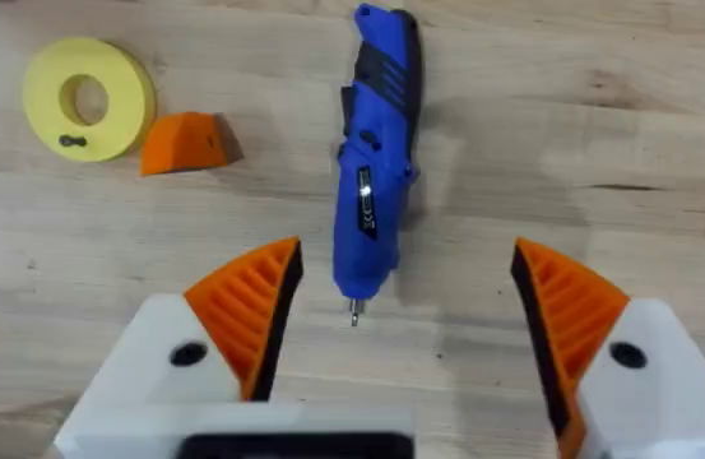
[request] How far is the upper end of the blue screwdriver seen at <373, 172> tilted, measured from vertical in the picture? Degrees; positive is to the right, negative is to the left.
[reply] 7
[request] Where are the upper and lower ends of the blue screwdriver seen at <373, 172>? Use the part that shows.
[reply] <394, 8> and <354, 325>
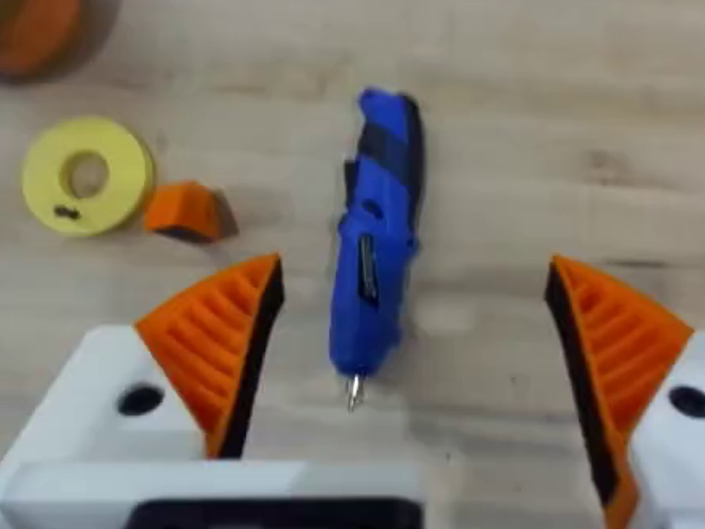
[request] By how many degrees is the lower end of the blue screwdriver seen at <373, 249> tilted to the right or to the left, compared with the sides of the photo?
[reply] Left by 9°.
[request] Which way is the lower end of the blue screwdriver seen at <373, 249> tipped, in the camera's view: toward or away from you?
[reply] Toward.
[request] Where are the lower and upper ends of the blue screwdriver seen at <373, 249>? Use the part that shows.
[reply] <348, 409> and <398, 92>
